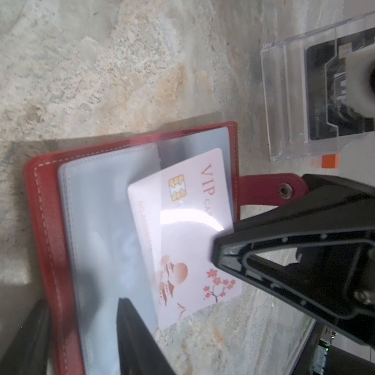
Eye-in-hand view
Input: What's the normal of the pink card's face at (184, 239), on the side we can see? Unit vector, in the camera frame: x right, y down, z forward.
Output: [0.73, 0.17, -0.66]
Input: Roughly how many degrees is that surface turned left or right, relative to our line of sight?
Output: 49° right
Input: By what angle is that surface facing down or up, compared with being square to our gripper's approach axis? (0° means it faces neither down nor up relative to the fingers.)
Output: 19° up
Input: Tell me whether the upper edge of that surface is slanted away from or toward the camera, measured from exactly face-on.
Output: toward
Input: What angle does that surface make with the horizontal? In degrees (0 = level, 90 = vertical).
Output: 13°
